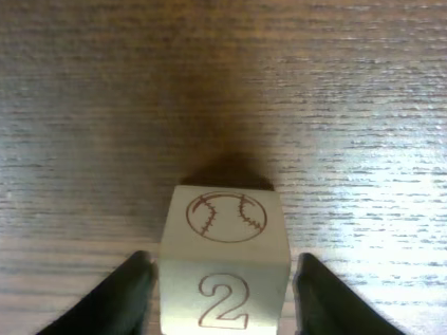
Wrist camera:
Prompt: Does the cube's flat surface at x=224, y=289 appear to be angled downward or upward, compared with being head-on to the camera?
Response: Downward.

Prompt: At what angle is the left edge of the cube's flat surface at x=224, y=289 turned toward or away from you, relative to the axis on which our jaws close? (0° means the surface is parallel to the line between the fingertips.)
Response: 0°.

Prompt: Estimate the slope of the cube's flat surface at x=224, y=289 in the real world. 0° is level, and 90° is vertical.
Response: 8°.

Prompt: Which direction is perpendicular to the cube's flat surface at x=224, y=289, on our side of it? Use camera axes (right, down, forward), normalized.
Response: (-0.01, 0.39, -0.92)

